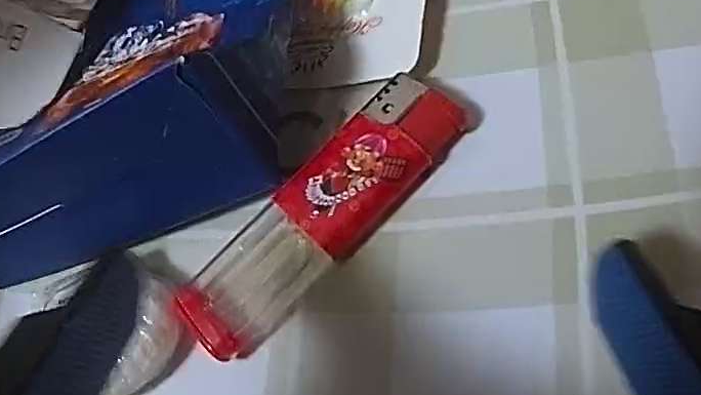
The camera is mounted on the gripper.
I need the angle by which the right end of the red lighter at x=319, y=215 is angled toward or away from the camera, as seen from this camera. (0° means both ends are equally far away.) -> 6° toward
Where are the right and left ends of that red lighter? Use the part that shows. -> x=444, y=91 and x=193, y=337
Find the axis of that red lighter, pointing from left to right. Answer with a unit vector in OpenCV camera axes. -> [0.71, -0.70, -0.03]
